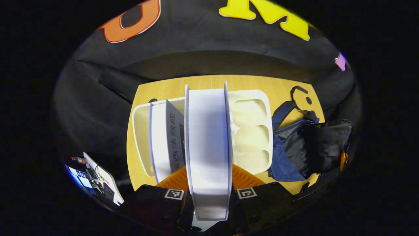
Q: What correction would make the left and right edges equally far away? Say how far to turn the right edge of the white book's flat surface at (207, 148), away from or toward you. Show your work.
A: Normal (right, down, forward): [0.01, -0.26, -0.97]
Result: turn it 1° away from me
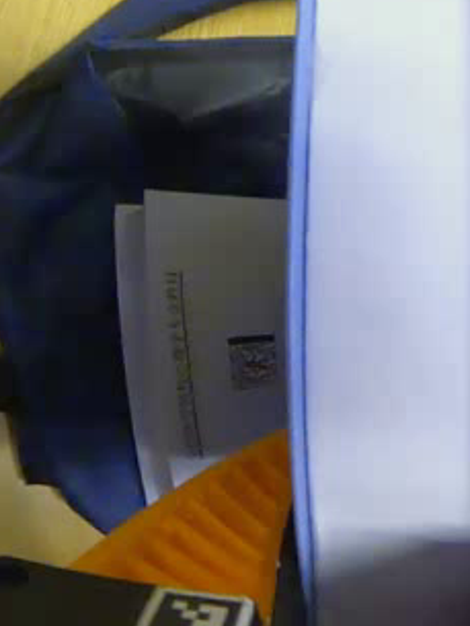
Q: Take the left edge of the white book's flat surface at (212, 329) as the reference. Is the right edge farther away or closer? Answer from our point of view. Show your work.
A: Normal (right, down, forward): [0.46, 0.06, -0.89]
Result: farther away
